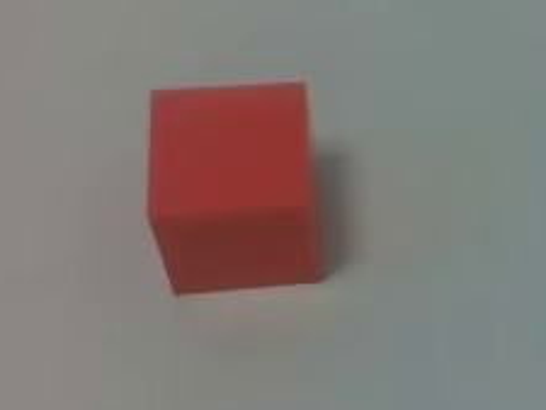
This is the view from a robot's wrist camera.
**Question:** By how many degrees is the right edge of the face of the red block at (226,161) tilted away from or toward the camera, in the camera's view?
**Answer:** 8 degrees toward

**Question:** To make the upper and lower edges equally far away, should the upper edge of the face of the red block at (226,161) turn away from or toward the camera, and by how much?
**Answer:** turn it 35 degrees toward the camera

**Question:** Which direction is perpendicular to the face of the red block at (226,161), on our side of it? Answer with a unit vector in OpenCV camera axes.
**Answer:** x=-0.09, y=-0.54, z=-0.83

